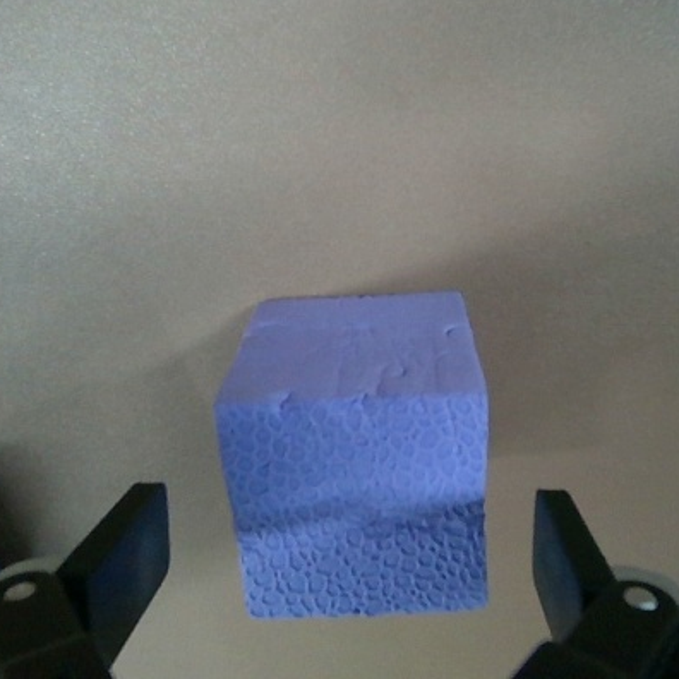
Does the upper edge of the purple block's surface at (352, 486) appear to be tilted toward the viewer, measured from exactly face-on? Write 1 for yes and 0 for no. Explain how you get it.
Normal (right, down, forward): [-0.06, 0.43, -0.90]
Result: 1
